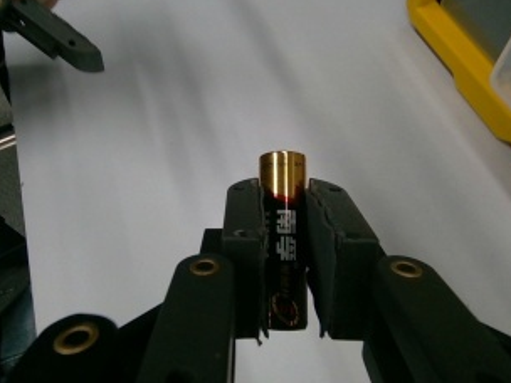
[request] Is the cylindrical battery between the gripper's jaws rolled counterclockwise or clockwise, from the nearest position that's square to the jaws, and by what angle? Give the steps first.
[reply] Ends: upper (x=281, y=151); lower (x=289, y=330)
Axis, lower to upper (right, down, forward): x=-0.02, y=-0.95, z=0.32
Fingers: x=-0.03, y=-0.33, z=0.94
Result: CCW by 1°.
